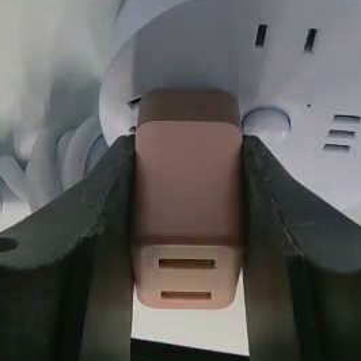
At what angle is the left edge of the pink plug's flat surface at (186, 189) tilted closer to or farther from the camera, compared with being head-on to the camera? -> closer to the camera by 2 degrees
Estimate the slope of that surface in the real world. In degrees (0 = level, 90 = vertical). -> 73 degrees
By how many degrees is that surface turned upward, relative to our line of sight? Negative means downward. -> 17
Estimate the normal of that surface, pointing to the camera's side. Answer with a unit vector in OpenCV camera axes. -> (0.02, -0.31, -0.95)
